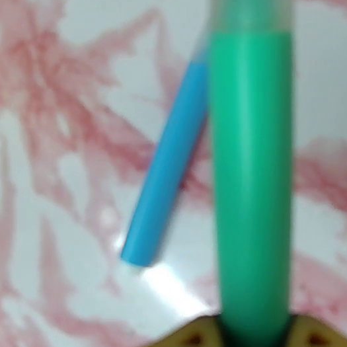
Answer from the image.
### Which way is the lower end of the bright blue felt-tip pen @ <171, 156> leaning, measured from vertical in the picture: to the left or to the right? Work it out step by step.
Ends: lower <136, 266>; upper <211, 45>
Result: left

